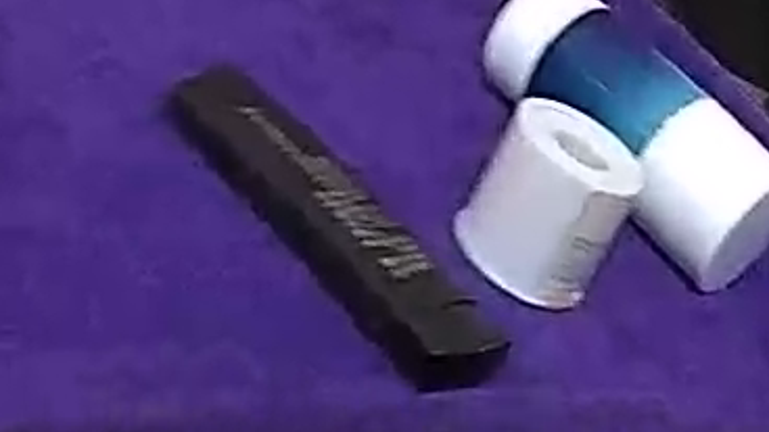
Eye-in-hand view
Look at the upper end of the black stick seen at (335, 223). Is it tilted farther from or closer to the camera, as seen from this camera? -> farther from the camera
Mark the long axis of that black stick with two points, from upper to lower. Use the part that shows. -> (185, 76) and (477, 379)
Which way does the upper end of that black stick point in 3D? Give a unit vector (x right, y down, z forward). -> [-0.65, -0.64, 0.41]
